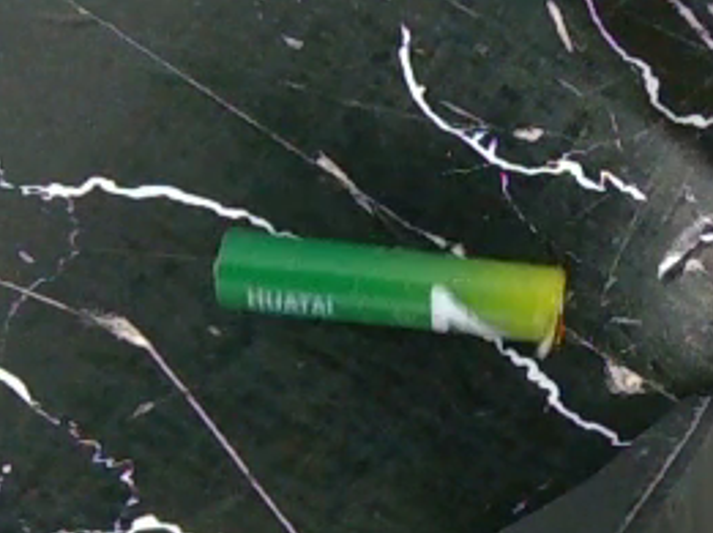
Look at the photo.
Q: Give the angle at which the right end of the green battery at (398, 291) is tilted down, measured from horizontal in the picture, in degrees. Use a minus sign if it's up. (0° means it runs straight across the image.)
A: 6
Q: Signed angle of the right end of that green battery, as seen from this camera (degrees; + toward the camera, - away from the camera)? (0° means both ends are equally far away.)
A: 11
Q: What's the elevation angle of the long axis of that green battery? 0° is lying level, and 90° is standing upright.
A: 1 deg
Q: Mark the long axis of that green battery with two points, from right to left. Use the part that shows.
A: (564, 309) and (213, 270)
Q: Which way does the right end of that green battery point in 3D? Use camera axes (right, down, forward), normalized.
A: [0.97, 0.12, -0.22]
